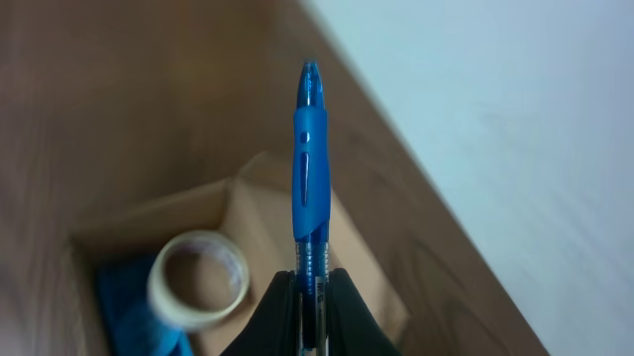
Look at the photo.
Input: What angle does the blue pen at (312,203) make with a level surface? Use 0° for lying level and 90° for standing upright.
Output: 23 degrees
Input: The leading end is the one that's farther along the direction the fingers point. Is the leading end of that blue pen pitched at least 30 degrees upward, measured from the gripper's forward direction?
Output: yes
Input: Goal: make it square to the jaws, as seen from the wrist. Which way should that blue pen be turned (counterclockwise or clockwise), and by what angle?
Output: turn it CW by 2 degrees
